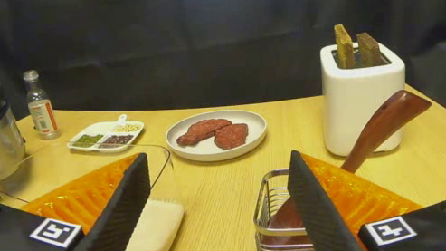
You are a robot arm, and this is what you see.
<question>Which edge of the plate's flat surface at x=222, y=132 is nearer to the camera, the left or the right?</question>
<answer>Right</answer>
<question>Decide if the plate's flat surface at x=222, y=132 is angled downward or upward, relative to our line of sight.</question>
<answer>Up</answer>
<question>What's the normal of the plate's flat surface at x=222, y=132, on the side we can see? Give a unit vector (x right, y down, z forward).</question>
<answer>(-0.14, -0.88, -0.45)</answer>
